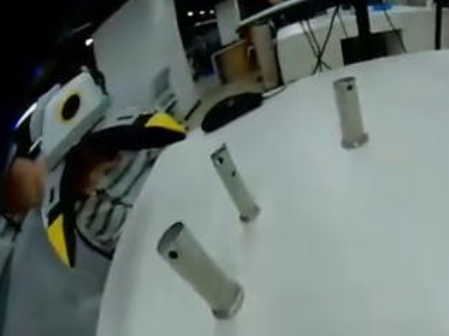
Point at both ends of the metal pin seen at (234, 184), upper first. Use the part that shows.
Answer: (216, 149) and (254, 219)
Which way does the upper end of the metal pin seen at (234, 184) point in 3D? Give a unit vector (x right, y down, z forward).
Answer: x=-0.48, y=-0.79, z=-0.39
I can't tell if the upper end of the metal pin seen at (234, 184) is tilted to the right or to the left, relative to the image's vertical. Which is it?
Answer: left
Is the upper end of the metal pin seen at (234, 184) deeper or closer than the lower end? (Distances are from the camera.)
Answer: closer
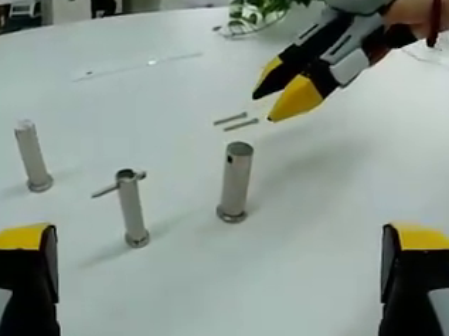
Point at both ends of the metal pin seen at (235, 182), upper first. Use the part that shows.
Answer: (240, 142) and (230, 223)
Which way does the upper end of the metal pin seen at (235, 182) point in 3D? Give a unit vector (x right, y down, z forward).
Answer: x=0.07, y=-0.80, z=-0.59
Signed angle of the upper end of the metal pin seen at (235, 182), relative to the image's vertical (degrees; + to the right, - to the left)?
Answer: 7
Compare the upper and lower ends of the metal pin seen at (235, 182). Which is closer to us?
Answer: upper
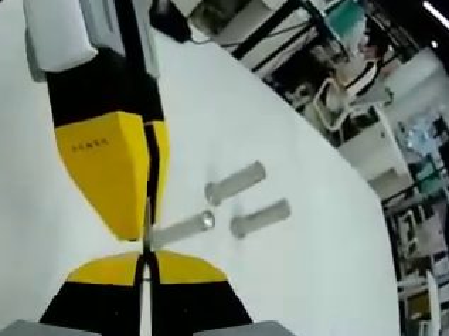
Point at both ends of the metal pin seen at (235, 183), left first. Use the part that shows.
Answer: (206, 197) and (264, 168)
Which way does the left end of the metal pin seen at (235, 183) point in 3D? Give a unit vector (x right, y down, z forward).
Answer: x=-0.73, y=0.40, z=0.56
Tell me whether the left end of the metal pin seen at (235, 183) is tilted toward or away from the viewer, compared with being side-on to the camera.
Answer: away
